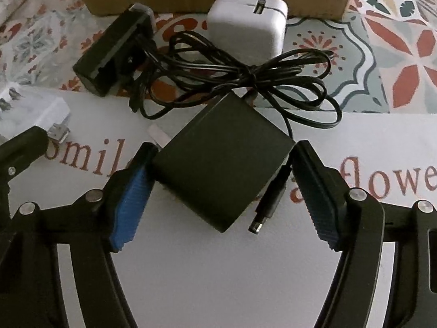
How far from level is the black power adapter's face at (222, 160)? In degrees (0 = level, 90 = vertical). 10 deg
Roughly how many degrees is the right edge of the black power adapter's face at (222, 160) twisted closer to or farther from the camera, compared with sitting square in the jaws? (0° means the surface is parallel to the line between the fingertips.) Farther by 3 deg
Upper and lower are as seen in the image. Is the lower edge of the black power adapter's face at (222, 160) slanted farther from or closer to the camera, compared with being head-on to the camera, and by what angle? Closer by 11 deg
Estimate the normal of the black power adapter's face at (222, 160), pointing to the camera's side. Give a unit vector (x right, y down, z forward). x=0.04, y=-0.18, z=-0.98
